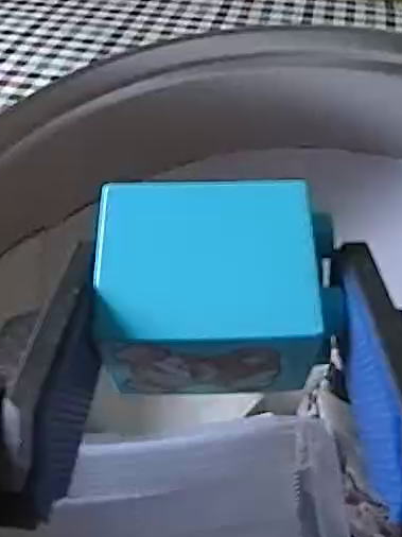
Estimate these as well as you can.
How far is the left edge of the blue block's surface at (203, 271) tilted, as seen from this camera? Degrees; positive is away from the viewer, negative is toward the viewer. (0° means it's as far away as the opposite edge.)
2
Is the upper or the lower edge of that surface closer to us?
The lower edge.
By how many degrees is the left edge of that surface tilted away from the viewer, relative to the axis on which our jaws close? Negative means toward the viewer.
2
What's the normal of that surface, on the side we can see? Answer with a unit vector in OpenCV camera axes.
x=-0.04, y=-0.43, z=-0.90
